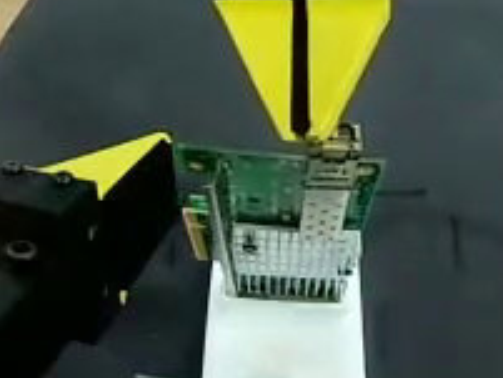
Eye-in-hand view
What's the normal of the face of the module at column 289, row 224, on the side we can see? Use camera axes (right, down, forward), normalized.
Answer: (-0.12, 0.84, -0.53)
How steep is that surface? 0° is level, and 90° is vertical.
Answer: 87°
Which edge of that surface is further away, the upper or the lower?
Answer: lower
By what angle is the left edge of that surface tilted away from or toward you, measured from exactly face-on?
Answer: 7° away
